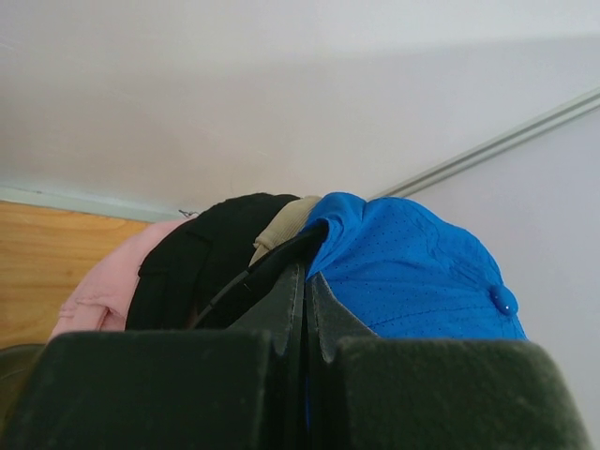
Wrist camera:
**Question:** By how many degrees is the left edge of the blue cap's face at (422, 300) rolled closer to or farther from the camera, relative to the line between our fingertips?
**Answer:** 15 degrees closer

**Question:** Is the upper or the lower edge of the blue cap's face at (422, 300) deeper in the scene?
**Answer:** Upper

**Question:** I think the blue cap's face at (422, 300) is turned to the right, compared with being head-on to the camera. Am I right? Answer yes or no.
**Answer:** Yes

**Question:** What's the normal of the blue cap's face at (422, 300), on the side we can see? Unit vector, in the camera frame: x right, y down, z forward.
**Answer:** [0.25, -0.48, -0.84]

